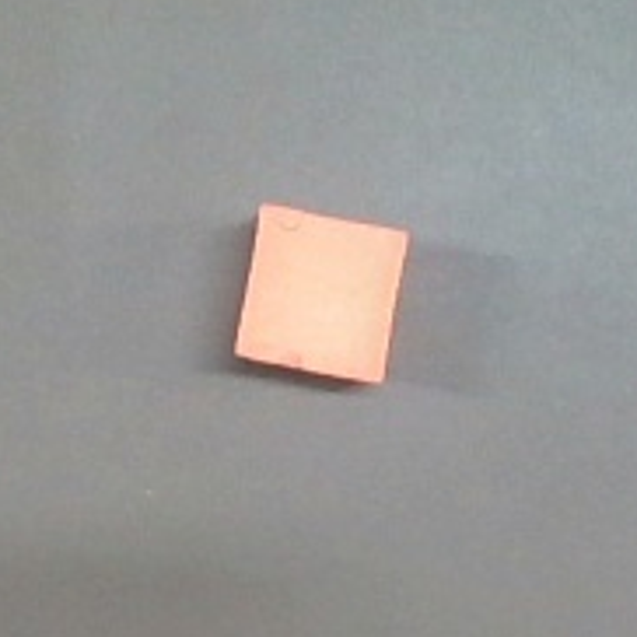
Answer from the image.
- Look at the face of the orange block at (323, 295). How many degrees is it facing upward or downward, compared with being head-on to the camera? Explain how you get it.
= Normal (right, down, forward): x=-0.04, y=0.00, z=-1.00
Result: 1 deg upward.
